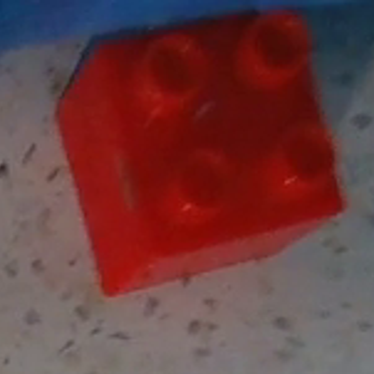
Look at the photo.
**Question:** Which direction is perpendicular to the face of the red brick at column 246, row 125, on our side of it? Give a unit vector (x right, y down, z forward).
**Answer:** [0.35, -0.30, -0.89]

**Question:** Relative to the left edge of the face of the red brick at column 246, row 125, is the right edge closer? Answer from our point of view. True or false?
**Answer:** False

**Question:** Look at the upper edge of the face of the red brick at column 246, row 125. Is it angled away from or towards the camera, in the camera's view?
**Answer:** Away

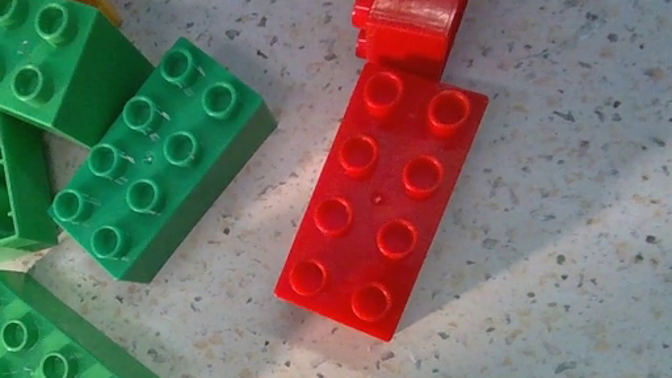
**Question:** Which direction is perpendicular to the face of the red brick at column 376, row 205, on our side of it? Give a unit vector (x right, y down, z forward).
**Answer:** [-0.07, -0.22, -0.97]

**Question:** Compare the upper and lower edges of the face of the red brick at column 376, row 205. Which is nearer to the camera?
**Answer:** Lower

